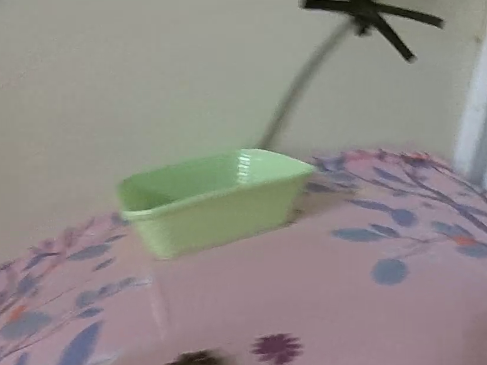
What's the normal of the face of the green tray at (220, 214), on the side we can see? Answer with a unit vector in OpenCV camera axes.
x=0.38, y=0.49, z=-0.79
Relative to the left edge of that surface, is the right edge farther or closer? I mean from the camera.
Farther
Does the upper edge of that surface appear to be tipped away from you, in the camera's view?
No
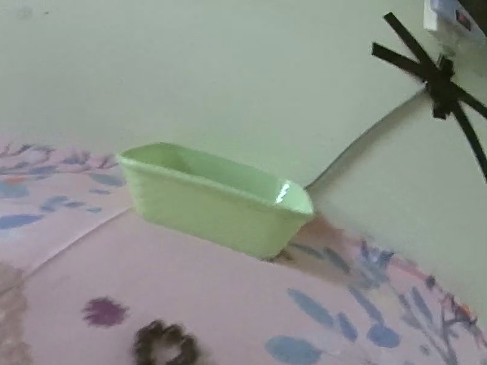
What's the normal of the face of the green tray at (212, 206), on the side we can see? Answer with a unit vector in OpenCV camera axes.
x=-0.14, y=0.43, z=-0.89
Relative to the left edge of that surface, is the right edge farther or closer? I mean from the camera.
Closer
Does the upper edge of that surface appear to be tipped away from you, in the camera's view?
No
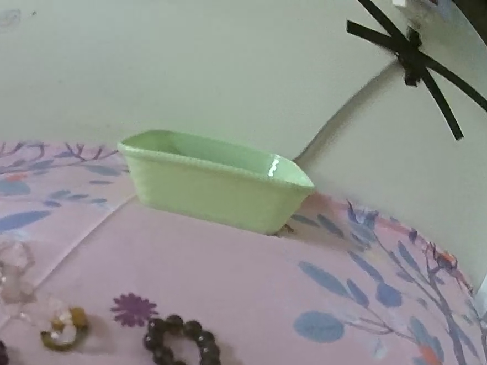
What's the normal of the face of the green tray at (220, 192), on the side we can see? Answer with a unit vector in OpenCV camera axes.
x=-0.03, y=0.49, z=-0.87
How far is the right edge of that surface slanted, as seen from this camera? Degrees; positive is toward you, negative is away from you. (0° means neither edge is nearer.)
6
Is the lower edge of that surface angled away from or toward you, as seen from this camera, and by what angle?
31 deg away
